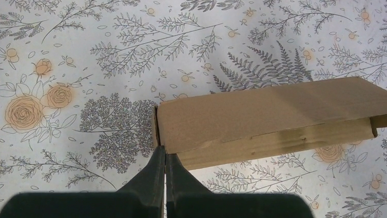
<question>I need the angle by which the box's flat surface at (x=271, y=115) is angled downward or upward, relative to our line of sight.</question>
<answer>52° up</answer>
